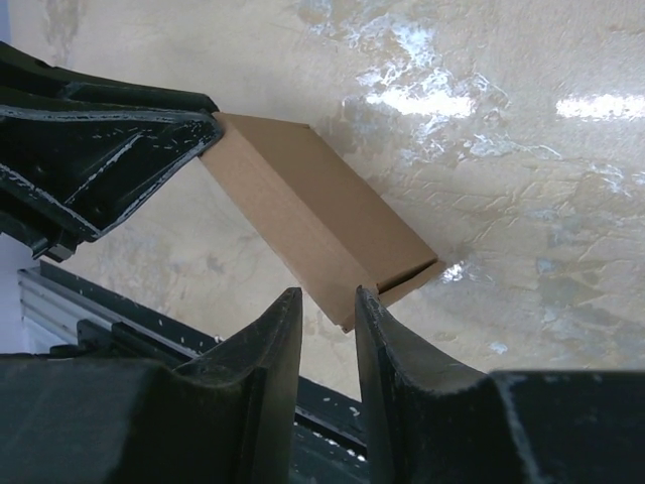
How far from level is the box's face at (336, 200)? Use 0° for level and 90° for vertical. 89 degrees.
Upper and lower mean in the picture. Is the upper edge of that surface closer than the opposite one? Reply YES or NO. NO
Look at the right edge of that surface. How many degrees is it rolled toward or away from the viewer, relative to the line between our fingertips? 33 degrees away from the viewer.
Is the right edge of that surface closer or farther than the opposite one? Farther.
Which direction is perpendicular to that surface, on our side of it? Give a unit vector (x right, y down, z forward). (0.53, -0.70, -0.47)
